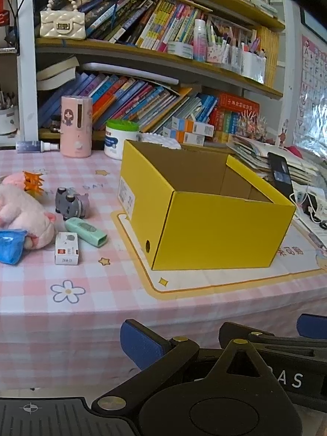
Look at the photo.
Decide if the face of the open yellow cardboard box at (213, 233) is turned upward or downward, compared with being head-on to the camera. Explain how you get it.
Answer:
Normal (right, down, forward): (0.34, 0.53, -0.78)
Result: Down
